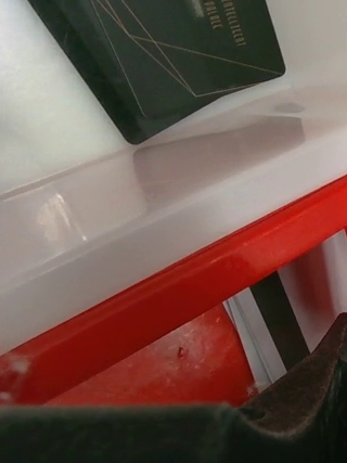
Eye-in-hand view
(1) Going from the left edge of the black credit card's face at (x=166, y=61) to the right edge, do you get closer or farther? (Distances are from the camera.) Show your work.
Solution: Normal (right, down, forward): x=0.31, y=0.20, z=-0.93
Result: Farther.
